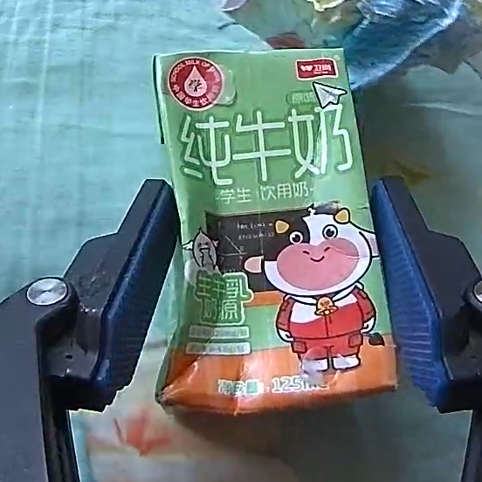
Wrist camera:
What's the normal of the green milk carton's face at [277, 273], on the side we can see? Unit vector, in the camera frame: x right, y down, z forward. [-0.03, -0.21, -0.98]
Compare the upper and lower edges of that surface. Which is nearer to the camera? lower
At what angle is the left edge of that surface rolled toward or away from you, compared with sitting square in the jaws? 0 deg
